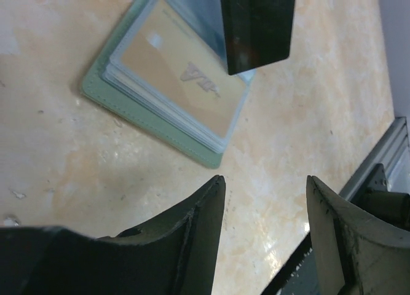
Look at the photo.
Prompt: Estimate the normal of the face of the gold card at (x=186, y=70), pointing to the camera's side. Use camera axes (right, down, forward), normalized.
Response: (0.61, -0.05, -0.79)

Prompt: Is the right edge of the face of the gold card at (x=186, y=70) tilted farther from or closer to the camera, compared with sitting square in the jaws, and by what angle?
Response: 50 deg farther from the camera

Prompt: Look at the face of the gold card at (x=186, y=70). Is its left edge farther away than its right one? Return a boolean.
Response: false

